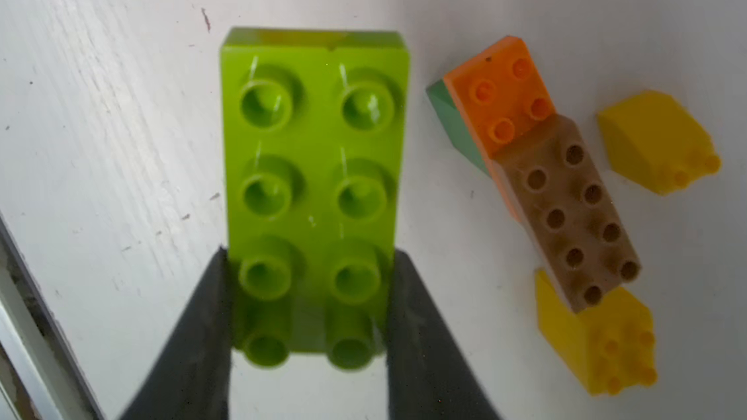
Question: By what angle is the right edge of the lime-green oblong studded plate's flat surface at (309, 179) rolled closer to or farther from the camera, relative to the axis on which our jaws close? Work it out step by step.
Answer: Normal (right, down, forward): [0.17, 0.55, -0.82]
Line between the fingertips: [0.99, -0.02, 0.14]
Result: 2 degrees farther from the camera

